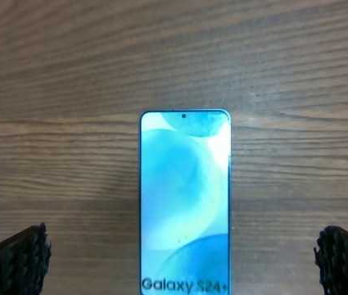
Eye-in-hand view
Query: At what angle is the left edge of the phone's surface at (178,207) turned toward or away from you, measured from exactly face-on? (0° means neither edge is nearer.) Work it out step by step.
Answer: Normal (right, down, forward): (-0.10, -0.03, -0.99)
Result: 5 deg away.
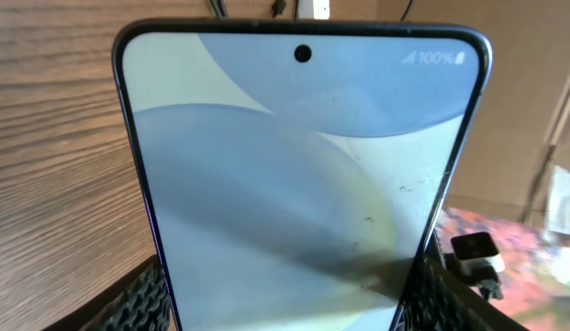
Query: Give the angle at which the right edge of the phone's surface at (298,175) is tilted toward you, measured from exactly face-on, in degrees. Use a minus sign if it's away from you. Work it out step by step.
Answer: Normal (right, down, forward): (0.02, 0.48, -0.88)
Result: -4
